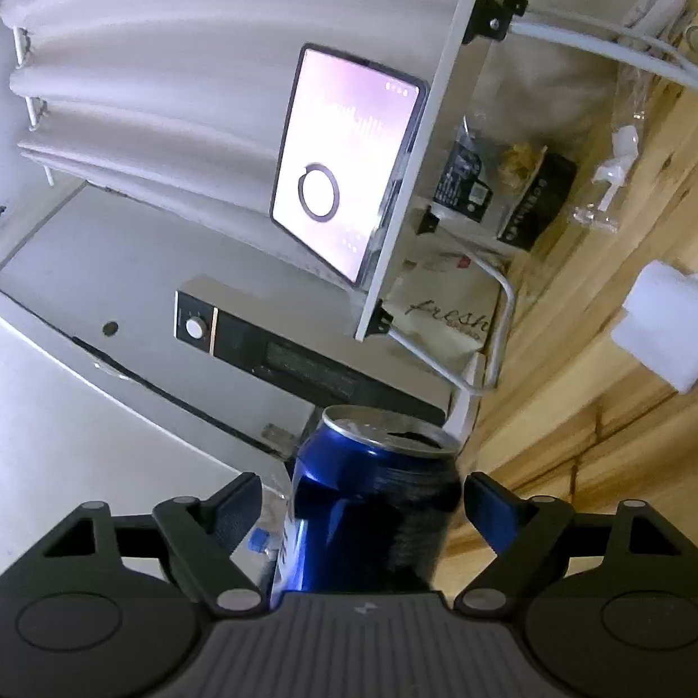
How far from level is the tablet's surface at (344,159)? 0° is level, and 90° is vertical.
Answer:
64 degrees
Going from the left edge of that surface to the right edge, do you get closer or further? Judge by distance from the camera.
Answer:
closer
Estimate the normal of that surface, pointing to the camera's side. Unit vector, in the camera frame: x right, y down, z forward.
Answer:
[-0.71, 0.39, -0.59]
